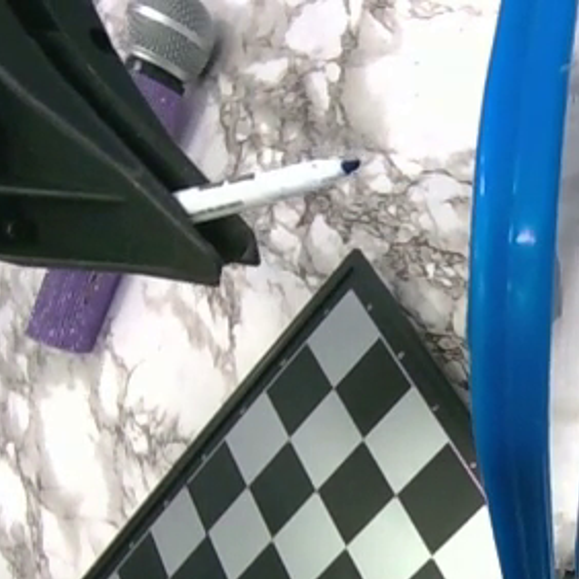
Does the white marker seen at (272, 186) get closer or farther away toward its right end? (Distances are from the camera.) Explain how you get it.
Ends: right (359, 164); left (181, 211)
Axis, left to right (right, down, forward): (0.77, -0.19, -0.61)
Result: closer
